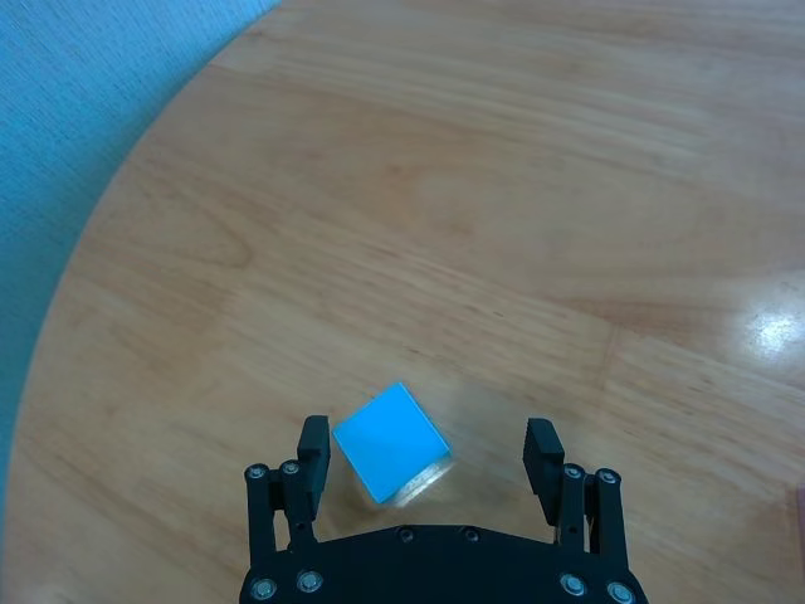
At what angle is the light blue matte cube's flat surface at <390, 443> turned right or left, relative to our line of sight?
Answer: Left by 10 degrees
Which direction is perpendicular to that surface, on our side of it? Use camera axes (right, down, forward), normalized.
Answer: x=-0.15, y=-0.39, z=-0.91
